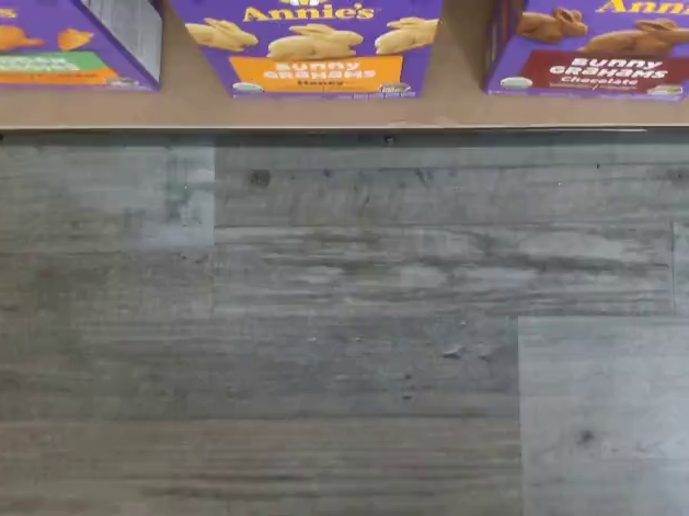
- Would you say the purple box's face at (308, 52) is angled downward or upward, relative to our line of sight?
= Down.
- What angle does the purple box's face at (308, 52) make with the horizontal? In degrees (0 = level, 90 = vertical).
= 89 degrees.
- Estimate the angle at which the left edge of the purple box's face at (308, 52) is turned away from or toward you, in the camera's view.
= 2 degrees away.
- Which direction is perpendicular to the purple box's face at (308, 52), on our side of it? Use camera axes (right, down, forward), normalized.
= (0.00, 1.00, -0.07)
